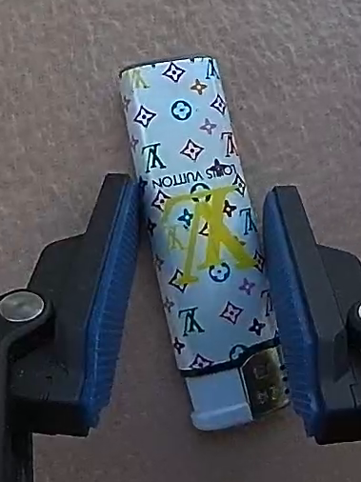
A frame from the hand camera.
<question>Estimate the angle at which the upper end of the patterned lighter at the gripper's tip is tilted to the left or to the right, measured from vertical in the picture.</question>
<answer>left by 12°</answer>
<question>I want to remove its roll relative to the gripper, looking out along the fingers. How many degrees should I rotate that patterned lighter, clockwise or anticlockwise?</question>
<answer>turn it clockwise by 14°</answer>
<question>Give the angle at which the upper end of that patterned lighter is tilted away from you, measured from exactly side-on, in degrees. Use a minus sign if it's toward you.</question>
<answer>1</answer>
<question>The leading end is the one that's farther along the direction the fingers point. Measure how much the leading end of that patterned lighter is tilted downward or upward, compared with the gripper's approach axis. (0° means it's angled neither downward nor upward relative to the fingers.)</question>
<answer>up by 54°</answer>
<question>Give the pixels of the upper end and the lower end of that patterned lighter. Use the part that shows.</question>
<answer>(166, 59) and (241, 425)</answer>
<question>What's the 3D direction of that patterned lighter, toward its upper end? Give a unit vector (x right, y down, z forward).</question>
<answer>[-0.19, -0.98, 0.03]</answer>
